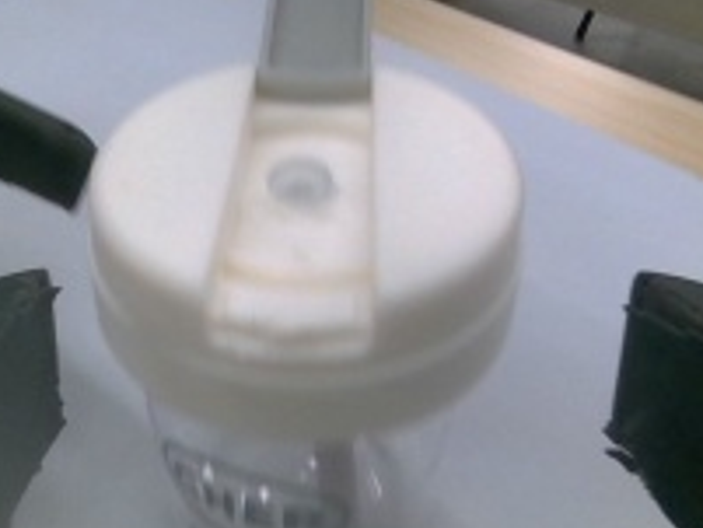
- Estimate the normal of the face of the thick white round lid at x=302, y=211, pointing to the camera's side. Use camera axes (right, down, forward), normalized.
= x=0.02, y=-0.73, z=-0.68
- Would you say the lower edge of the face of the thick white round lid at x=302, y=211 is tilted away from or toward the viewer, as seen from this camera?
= Toward the viewer
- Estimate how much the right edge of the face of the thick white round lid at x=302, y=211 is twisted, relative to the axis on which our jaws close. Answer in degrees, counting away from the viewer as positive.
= -3
